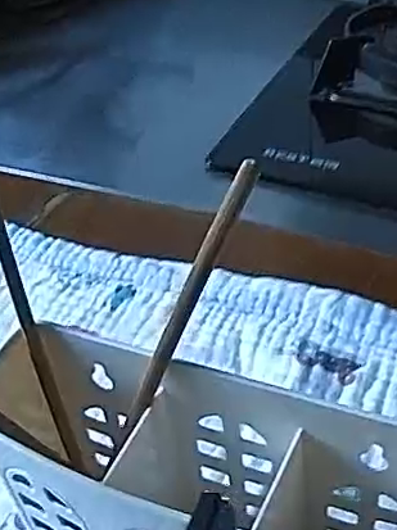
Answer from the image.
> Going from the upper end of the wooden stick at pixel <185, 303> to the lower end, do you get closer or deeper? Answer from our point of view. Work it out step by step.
Ends: lower <121, 448>; upper <253, 160>
Axis, upper to lower (right, down, forward): [-0.37, 0.80, 0.48]
Result: deeper
